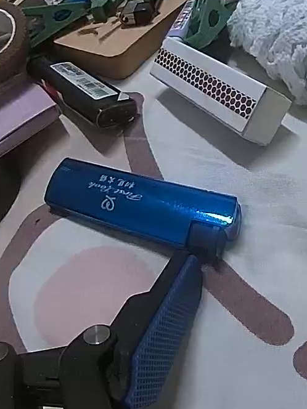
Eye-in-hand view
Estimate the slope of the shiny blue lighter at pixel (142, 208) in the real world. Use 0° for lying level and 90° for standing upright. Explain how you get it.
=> Ends: right (237, 236); left (49, 175)
Axis, left to right (right, down, forward): x=0.83, y=0.24, z=-0.50
Up: x=-0.30, y=-0.57, z=-0.76
Result: 0°.
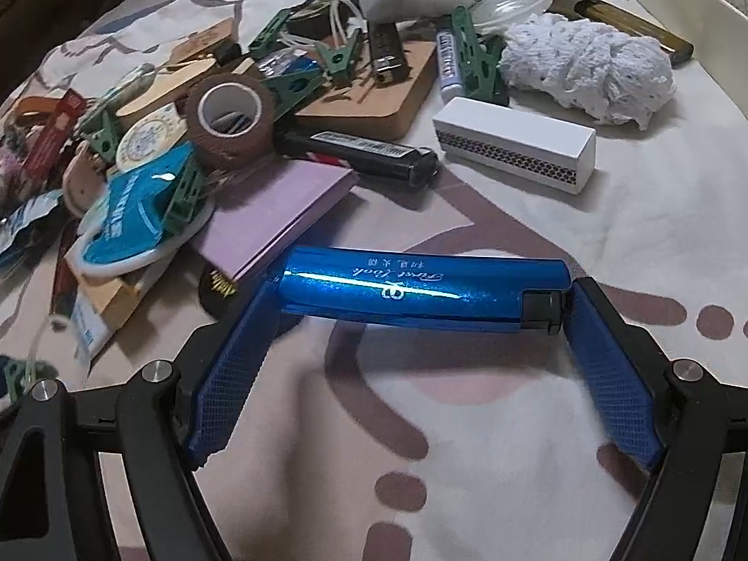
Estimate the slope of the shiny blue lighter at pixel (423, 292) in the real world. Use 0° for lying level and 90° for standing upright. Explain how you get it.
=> Ends: right (569, 300); left (277, 274)
Axis, left to right (right, down, forward): x=0.97, y=0.10, z=-0.23
Up: x=-0.30, y=-0.56, z=-0.77
Result: 10°.
